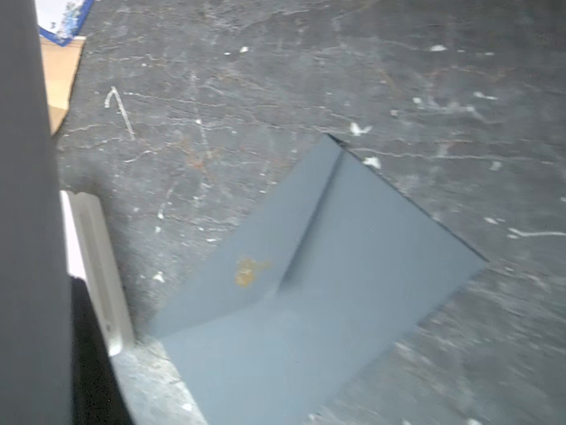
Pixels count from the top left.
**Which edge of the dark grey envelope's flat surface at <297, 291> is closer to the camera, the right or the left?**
The right edge.

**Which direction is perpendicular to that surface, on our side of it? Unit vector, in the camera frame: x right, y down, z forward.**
x=-0.28, y=-0.06, z=-0.96

